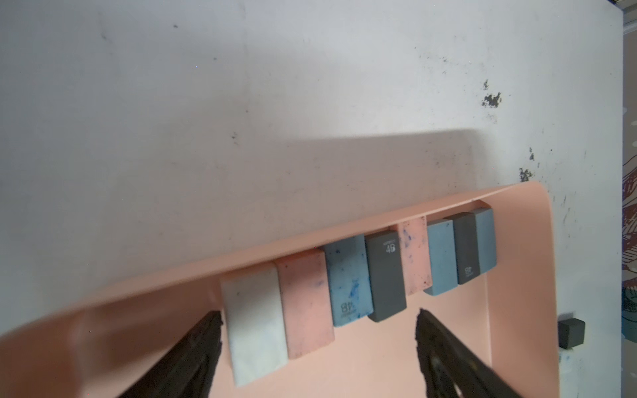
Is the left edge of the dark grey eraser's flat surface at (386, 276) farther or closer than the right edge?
closer
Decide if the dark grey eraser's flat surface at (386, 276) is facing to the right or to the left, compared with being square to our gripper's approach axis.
to the right
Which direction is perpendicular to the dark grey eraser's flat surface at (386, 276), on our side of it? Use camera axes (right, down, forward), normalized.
(0.44, -0.01, -0.90)
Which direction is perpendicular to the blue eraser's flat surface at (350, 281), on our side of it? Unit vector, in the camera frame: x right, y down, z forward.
(0.40, 0.00, -0.92)
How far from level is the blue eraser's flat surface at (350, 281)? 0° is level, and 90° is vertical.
2°
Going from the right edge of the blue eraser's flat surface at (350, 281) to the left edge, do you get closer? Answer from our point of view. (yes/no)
yes
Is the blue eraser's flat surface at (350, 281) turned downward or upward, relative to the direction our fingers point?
upward
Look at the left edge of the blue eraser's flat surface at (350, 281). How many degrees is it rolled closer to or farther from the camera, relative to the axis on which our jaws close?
closer to the camera by 23°
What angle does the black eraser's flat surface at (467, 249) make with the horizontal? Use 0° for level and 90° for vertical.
1°
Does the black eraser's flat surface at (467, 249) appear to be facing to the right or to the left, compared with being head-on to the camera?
to the right
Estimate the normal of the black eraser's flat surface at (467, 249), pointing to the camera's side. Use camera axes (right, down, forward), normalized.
(0.43, 0.02, -0.90)
